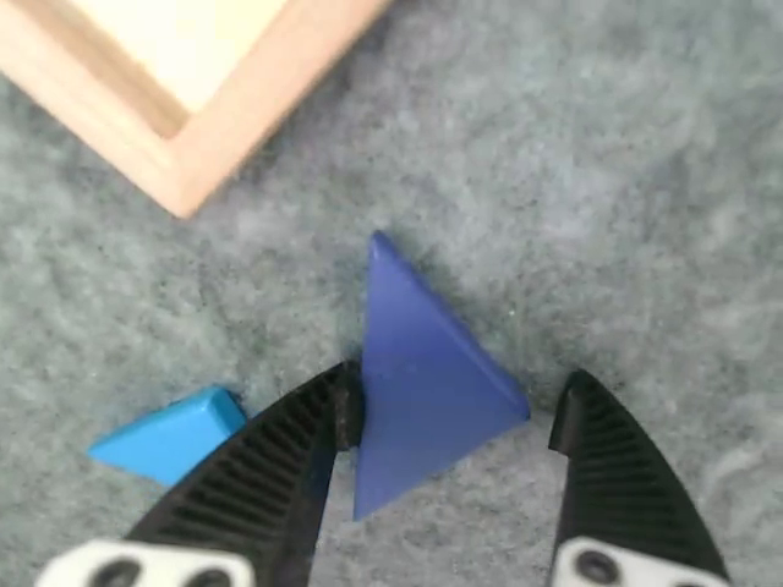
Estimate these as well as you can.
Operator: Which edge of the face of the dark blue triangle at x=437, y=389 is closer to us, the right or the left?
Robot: left
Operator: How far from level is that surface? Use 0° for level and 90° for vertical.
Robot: 9°
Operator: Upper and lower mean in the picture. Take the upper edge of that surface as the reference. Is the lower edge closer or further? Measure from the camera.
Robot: further
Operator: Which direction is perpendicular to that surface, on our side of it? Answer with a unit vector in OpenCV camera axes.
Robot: [0.12, 0.36, -0.92]
